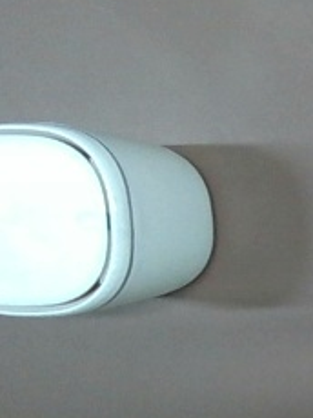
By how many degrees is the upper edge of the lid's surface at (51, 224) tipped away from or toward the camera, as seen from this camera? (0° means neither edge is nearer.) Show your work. Normal (right, down, forward): x=-0.48, y=0.00, z=-0.88
Result: toward by 2°
